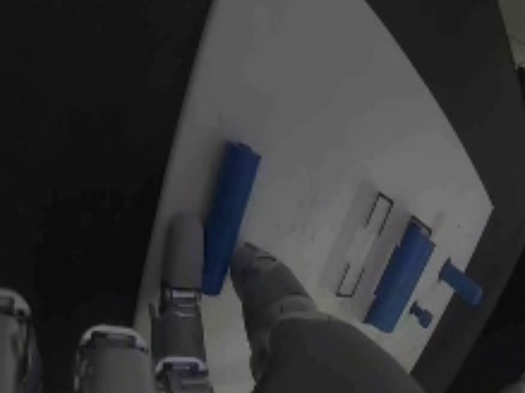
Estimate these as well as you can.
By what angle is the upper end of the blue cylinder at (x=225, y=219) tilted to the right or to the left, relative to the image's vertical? Right by 14°.
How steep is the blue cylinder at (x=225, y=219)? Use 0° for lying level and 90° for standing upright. 1°.
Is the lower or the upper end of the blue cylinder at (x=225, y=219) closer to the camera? Upper.
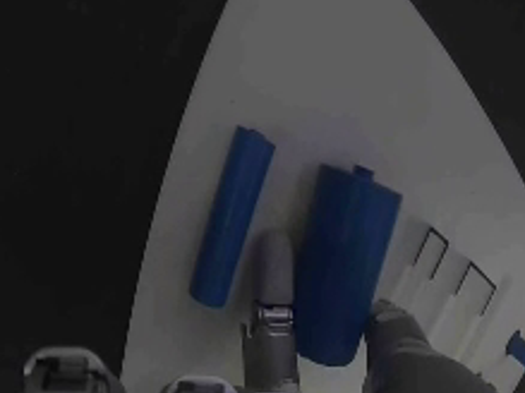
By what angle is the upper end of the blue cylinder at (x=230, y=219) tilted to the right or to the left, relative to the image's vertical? Right by 16°.
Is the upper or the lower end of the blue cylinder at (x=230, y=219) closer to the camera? Upper.
